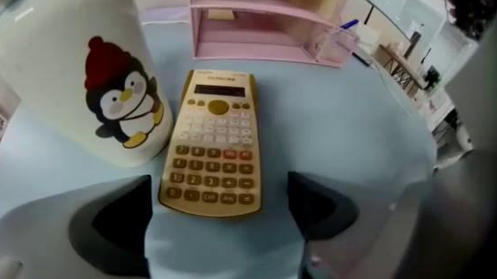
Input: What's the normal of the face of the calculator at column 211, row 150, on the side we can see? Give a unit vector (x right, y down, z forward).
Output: [0.21, -0.43, -0.88]
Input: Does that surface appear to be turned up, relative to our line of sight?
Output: Yes.
